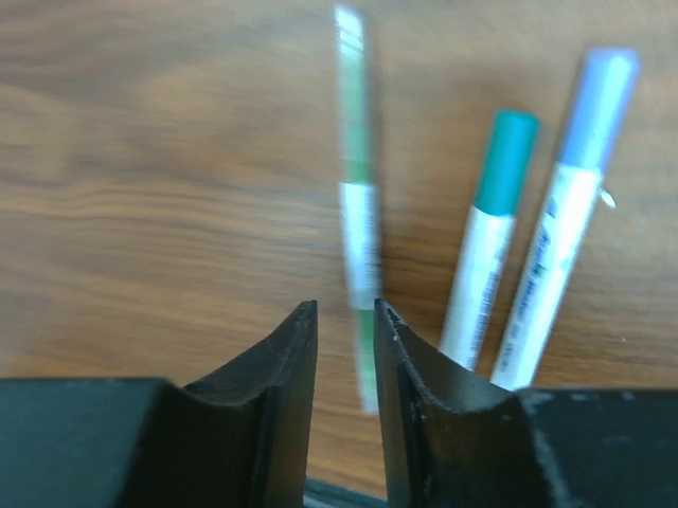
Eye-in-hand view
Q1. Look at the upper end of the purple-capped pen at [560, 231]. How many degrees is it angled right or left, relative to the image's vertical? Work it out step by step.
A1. Ends: upper [615, 48]; lower [511, 390]
Result: Right by 17 deg.

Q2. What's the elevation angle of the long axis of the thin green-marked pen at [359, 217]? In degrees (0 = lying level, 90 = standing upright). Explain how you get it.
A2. Ends: lower [367, 412]; upper [350, 4]
Axis, upper to lower (right, down, forward): [0.06, 0.94, 0.32]
Up: [-0.32, 0.35, -0.88]
Result: 2 deg.

